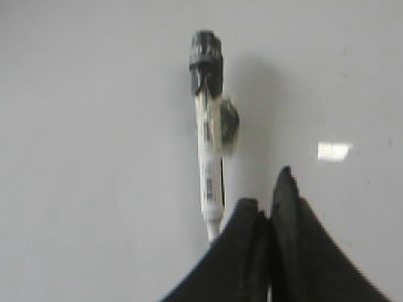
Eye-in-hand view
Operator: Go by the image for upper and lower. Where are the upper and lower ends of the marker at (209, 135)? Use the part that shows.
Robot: (206, 31) and (212, 241)
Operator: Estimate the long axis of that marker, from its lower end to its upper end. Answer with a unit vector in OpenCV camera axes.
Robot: [-0.03, -1.00, -0.03]
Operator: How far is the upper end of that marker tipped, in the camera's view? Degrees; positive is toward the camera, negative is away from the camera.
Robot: 0
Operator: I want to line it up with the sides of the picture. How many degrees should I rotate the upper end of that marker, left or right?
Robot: turn it 2° right
